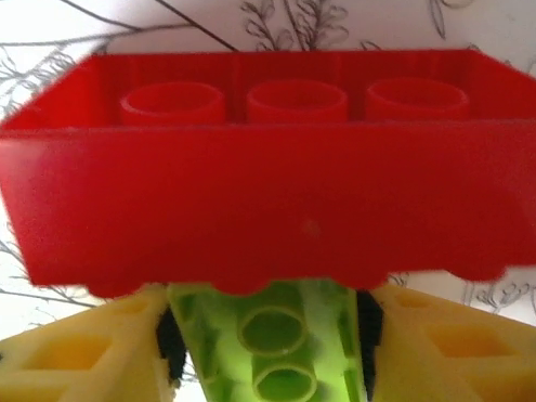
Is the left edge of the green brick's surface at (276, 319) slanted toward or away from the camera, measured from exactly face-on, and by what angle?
3° toward

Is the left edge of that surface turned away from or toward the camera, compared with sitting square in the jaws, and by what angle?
0°

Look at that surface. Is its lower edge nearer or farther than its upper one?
farther

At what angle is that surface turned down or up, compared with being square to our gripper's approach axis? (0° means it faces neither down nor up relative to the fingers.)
1° down

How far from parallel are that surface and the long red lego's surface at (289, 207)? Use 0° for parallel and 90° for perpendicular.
4°

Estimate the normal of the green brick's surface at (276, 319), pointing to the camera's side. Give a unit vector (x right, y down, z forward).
x=0.02, y=0.56, z=-0.83

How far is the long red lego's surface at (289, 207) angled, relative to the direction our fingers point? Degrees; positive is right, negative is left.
3

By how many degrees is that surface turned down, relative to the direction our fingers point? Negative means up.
-2

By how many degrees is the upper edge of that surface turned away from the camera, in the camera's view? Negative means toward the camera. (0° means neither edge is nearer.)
-32

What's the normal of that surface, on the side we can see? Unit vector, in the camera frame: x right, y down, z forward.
x=0.06, y=0.51, z=-0.86

